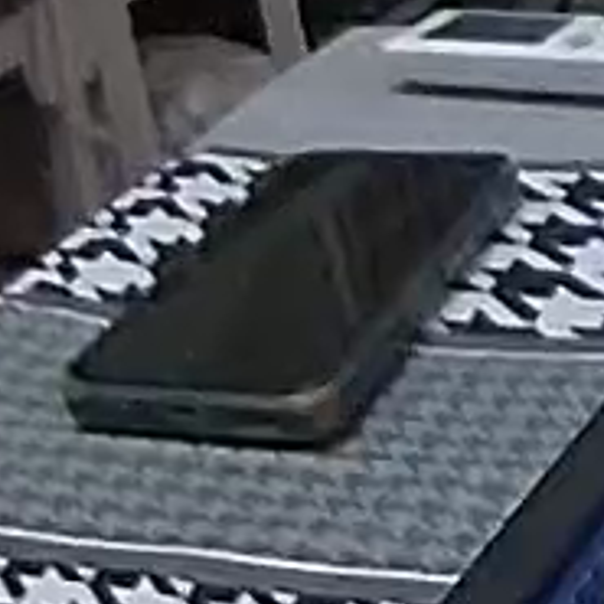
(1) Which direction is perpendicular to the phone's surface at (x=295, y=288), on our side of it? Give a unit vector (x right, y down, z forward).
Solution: (-0.18, -0.91, -0.36)
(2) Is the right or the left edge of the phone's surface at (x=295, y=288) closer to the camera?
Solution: the right edge
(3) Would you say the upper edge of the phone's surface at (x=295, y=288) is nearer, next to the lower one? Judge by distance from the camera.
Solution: no
